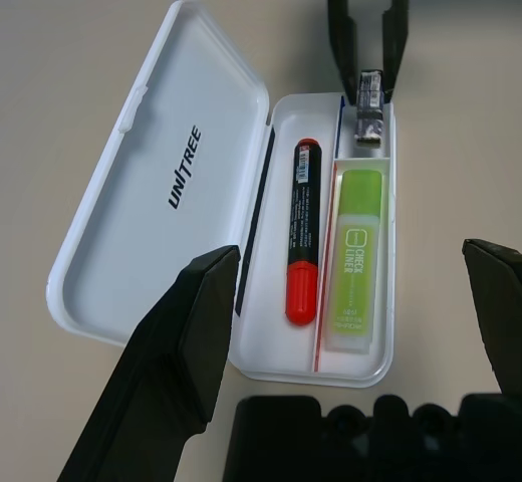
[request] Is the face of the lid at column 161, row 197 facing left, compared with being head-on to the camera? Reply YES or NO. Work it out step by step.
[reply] Normal (right, down, forward): x=0.82, y=-0.10, z=-0.57
Result: NO
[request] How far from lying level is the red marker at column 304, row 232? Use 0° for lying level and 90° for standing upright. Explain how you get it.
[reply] Ends: lower column 300, row 324; upper column 309, row 138
Axis, upper to lower (right, down, forward): x=-0.10, y=0.88, z=-0.46
Up: x=-0.26, y=-0.50, z=-0.83
Result: 2°
